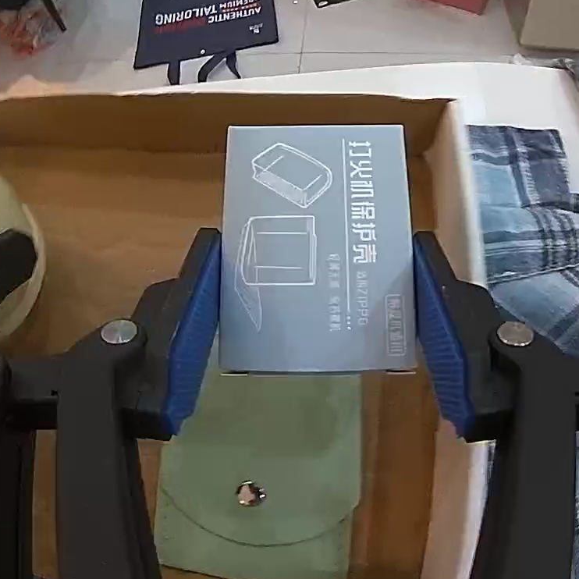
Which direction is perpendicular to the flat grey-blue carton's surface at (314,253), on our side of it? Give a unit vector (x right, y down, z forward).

x=-0.07, y=-0.09, z=-0.99

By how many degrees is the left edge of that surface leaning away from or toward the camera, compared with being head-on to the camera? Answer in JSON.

{"direction": "away", "degrees": 1}

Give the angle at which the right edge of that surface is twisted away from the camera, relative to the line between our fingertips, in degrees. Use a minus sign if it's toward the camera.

-2

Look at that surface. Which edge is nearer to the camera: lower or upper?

Lower.

